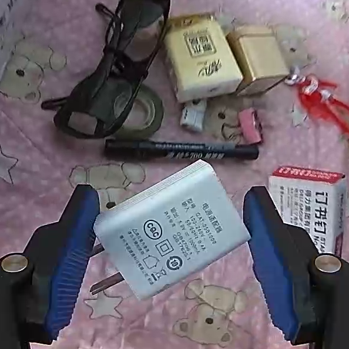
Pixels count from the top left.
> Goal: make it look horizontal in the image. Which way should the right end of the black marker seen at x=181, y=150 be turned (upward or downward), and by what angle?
Turn it up by 1 degree.
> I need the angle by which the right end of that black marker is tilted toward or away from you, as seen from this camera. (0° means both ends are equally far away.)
Away by 22 degrees.
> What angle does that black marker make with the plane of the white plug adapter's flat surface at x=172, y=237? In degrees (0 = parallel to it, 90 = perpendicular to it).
12 degrees.
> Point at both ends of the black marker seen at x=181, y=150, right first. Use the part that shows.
x=258, y=151 and x=104, y=148
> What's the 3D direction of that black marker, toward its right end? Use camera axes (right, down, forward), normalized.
(0.94, 0.00, 0.34)
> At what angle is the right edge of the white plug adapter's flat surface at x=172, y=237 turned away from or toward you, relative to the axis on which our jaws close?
Away by 6 degrees.
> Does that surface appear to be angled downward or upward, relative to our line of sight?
Down.
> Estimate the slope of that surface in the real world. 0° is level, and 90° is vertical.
20 degrees.
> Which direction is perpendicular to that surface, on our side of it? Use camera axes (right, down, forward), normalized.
(0.14, 0.11, -0.98)
